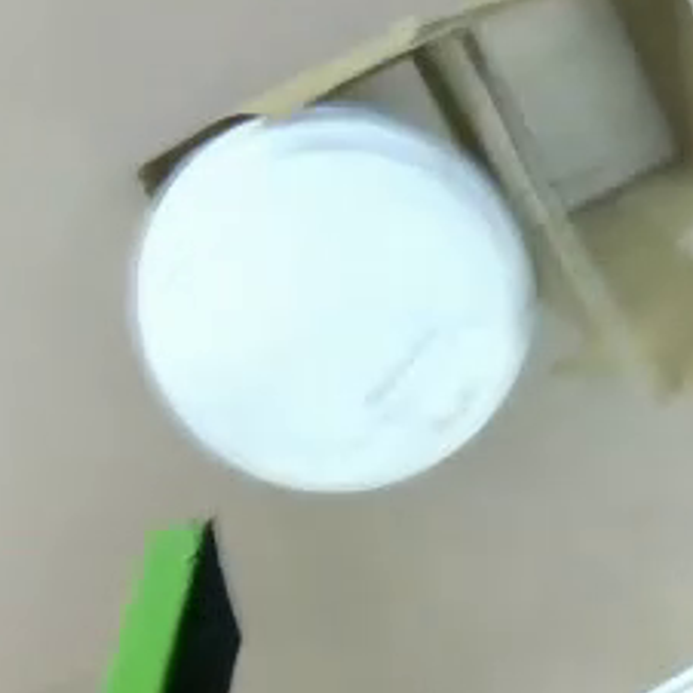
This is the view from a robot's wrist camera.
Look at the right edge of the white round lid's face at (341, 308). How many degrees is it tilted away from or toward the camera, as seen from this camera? 1° toward
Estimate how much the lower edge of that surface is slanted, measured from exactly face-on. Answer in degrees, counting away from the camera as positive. 12
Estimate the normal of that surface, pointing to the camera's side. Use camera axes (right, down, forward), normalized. [-0.02, 0.24, -0.97]
